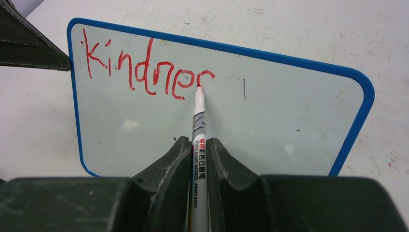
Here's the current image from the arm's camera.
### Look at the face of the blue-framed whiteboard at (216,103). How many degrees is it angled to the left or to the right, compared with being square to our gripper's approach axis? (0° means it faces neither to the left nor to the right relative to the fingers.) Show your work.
Normal (right, down, forward): [-0.40, 0.30, -0.87]
Fingers: [-0.01, -0.77, 0.64]
Result: 28° left.

